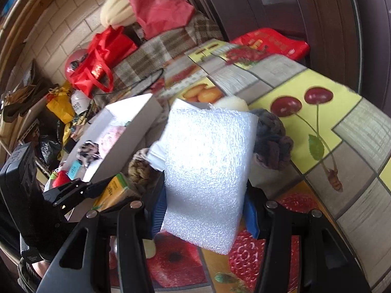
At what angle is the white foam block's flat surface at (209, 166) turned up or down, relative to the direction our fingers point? 14° up.
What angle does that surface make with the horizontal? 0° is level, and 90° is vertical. 43°.
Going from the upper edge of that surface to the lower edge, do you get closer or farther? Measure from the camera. Farther.
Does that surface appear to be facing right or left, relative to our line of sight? Left.
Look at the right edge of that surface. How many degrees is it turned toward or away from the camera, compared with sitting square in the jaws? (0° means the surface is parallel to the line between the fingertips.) 21° toward.
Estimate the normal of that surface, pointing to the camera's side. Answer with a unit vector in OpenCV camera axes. (-0.41, 0.10, -0.91)
